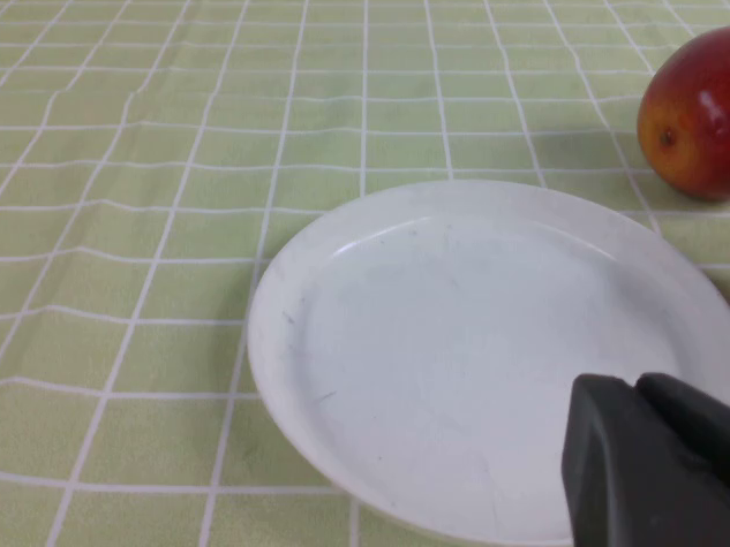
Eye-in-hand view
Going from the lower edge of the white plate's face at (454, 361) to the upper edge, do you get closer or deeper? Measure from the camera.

deeper

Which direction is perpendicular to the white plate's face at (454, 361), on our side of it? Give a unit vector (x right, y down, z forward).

x=0.01, y=-0.74, z=-0.67

